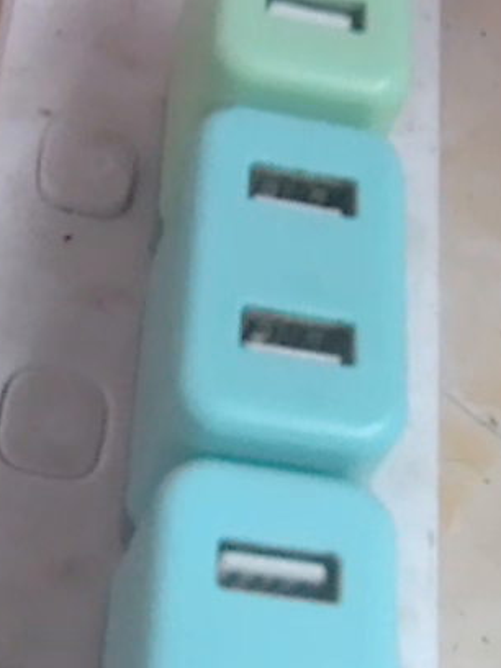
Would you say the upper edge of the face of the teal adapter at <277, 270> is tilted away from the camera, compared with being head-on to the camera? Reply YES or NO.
YES
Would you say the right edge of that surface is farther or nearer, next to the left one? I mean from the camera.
farther
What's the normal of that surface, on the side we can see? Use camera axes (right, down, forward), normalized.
x=0.23, y=-0.48, z=-0.85
